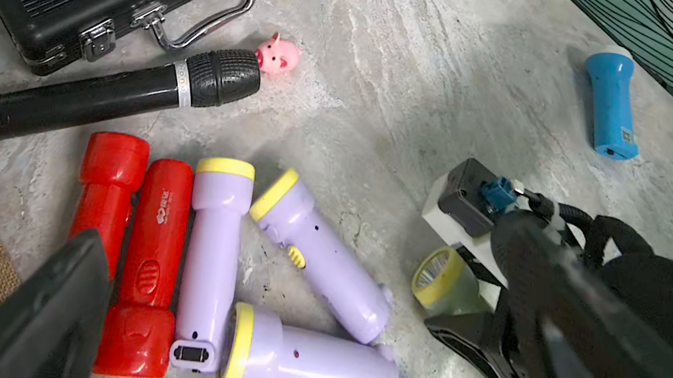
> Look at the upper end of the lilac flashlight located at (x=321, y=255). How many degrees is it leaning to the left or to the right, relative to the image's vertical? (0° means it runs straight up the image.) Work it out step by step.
Ends: upper (x=270, y=186); lower (x=380, y=334)
Result: to the left by 37°
